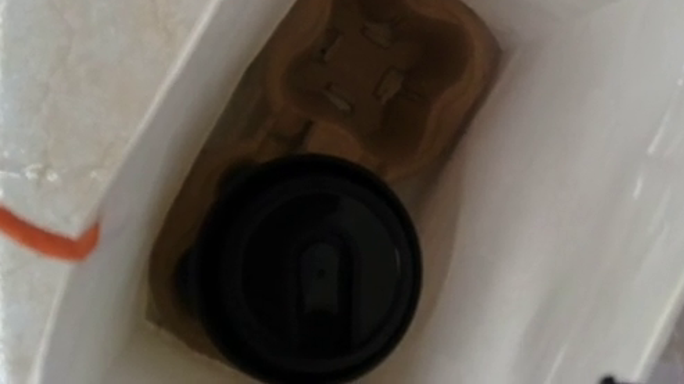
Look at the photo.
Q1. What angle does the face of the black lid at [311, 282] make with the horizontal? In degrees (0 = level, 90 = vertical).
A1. 2°

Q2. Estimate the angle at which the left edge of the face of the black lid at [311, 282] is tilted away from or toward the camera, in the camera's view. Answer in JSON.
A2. {"direction": "toward", "degrees": 8}

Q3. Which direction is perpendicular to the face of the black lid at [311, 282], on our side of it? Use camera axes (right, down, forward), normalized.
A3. x=0.17, y=0.03, z=-0.98

